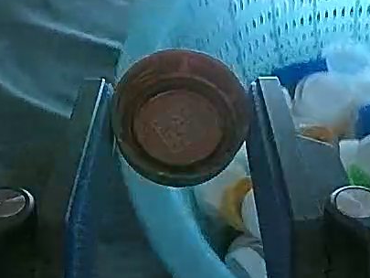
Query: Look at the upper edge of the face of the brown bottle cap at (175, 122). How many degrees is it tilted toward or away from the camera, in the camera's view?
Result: toward by 5°
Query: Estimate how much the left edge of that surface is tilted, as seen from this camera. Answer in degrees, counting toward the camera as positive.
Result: -6
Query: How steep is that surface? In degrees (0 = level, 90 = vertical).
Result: 43°
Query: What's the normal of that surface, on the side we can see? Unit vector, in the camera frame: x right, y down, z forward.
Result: x=-0.10, y=0.12, z=-0.99
